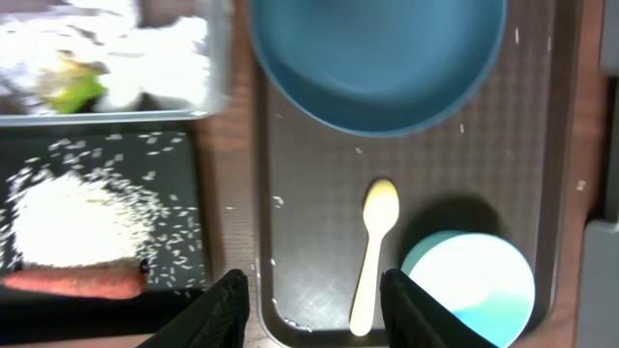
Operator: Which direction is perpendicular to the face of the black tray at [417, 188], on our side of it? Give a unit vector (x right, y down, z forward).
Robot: (0.04, 0.11, -0.99)
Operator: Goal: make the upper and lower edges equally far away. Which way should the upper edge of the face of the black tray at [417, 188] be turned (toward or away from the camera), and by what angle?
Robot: Turn it 10 deg away from the camera
